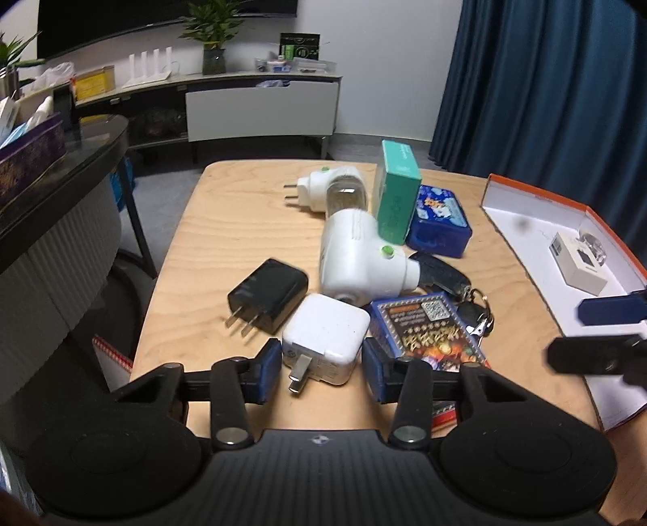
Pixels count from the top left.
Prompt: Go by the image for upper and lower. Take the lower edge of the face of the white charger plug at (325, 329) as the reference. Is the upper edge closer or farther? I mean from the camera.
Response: farther

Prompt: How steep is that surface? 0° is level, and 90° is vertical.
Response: 4 degrees

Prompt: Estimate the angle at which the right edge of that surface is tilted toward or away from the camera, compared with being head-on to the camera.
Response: 4 degrees away

